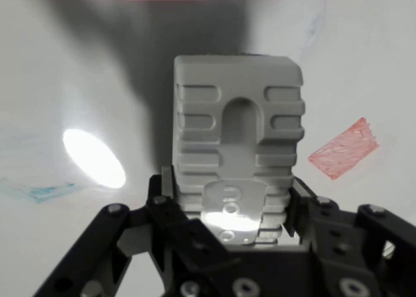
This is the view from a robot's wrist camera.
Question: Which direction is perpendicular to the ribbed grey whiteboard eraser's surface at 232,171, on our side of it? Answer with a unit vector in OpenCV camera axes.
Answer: [0.18, 0.33, -0.93]

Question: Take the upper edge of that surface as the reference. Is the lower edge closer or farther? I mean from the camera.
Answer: farther

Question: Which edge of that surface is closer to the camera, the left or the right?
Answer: left

